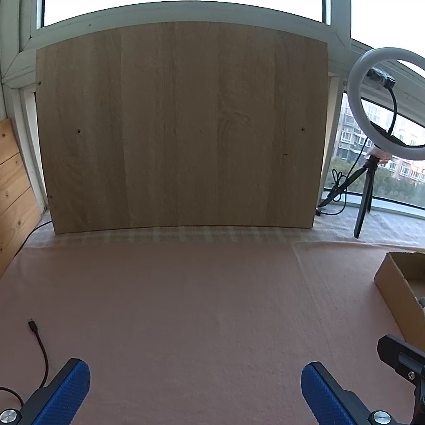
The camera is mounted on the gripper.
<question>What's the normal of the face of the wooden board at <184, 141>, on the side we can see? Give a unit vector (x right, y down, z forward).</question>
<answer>(0.09, 0.32, -0.94)</answer>
